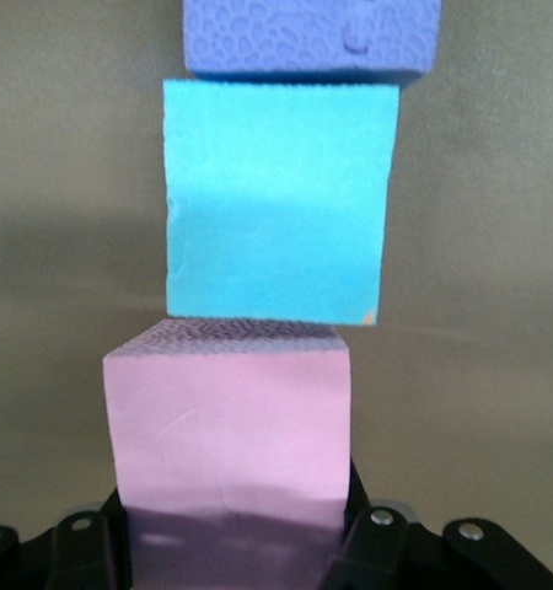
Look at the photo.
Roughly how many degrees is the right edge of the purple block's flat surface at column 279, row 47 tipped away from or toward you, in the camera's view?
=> Toward by 3 degrees.
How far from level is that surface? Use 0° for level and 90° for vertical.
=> 1 degree.
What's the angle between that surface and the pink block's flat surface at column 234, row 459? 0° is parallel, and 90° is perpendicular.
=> 7 degrees.
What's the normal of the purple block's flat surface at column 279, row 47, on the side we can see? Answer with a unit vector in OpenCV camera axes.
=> [-0.06, 0.22, -0.97]
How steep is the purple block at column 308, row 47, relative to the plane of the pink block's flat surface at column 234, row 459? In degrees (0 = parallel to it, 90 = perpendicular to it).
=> 4 degrees.
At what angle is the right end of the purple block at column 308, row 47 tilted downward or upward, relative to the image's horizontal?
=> 0 degrees.
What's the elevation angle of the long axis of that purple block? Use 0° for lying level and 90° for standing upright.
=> 2 degrees.
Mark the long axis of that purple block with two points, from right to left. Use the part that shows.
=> column 436, row 47 and column 184, row 48
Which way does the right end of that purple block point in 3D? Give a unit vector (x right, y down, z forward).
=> [1.00, 0.01, -0.04]
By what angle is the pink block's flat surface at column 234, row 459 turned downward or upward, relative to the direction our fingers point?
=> Down by 3 degrees.
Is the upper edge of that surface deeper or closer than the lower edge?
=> Closer.
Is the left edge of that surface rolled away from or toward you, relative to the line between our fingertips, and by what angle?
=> Toward by 1 degree.
